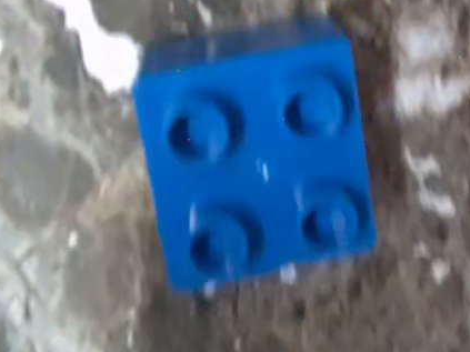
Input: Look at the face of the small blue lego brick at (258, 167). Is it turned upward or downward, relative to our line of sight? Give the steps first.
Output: Normal (right, down, forward): [0.05, 0.34, -0.94]
Result: down
